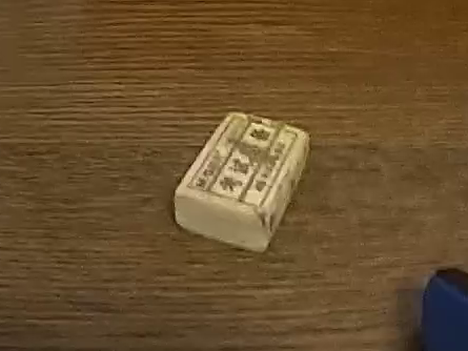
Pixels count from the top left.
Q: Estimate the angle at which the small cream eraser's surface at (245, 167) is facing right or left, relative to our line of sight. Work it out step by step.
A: Normal (right, down, forward): x=0.03, y=-0.71, z=-0.70
Result: Right by 3 deg
